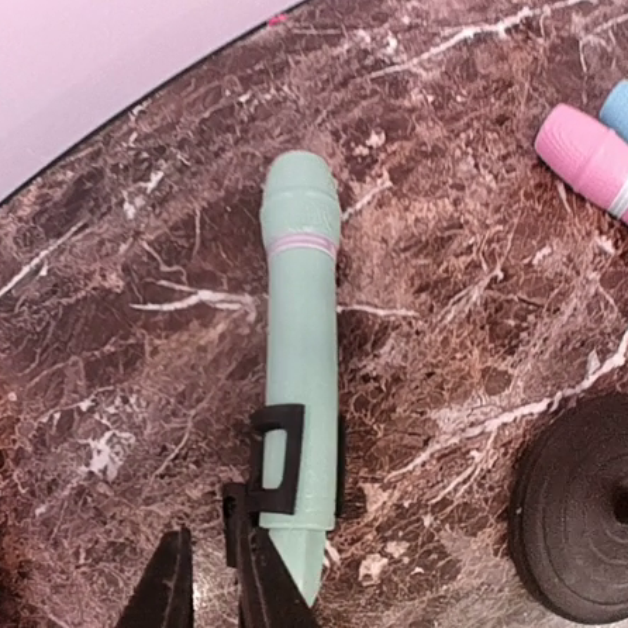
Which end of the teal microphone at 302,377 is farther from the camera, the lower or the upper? the upper end
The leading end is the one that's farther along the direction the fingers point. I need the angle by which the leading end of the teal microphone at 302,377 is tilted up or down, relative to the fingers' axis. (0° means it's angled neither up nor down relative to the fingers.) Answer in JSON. {"direction": "up", "degrees": 38}
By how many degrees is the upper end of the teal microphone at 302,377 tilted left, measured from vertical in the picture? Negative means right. -1
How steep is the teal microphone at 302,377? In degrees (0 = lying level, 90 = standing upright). 4°
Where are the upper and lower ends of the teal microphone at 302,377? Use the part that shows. 297,151 and 291,604
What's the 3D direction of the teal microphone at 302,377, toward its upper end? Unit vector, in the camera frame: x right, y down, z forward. x=-0.02, y=-0.90, z=0.44
